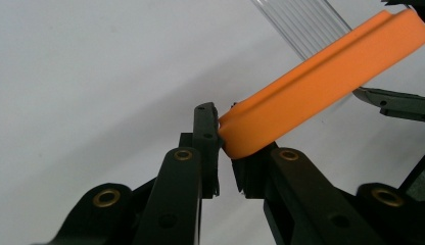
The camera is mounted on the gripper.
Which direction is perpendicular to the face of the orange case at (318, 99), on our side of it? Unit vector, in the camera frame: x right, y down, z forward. [-0.10, 0.08, -0.99]
